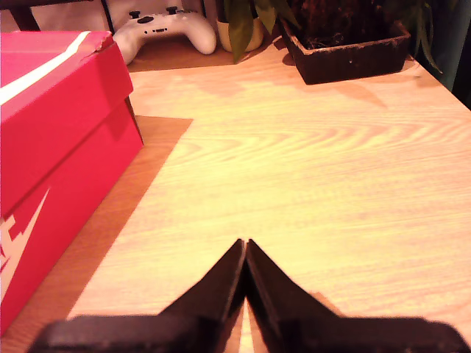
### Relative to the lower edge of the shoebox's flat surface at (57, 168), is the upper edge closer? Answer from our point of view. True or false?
true

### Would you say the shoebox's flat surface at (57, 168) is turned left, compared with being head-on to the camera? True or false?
false

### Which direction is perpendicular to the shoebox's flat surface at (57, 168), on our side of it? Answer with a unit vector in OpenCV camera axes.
(0.96, 0.18, -0.22)

